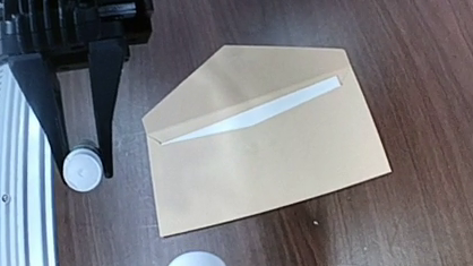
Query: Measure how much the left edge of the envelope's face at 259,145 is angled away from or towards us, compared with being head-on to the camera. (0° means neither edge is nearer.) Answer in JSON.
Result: {"direction": "away", "degrees": 12}
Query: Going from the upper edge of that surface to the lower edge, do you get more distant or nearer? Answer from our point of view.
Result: nearer
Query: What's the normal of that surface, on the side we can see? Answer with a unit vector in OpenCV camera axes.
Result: (-0.25, -0.33, -0.91)
